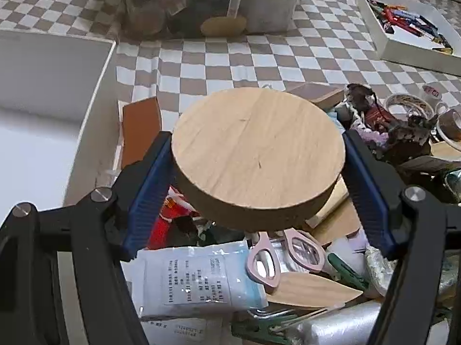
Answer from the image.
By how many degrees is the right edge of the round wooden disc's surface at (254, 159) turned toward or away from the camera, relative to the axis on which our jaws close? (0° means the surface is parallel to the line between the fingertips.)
4 degrees away from the camera.
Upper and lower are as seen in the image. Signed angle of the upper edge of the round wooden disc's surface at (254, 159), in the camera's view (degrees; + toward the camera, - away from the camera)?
-41
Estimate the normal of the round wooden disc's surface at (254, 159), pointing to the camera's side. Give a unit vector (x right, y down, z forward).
x=0.02, y=-0.62, z=-0.78
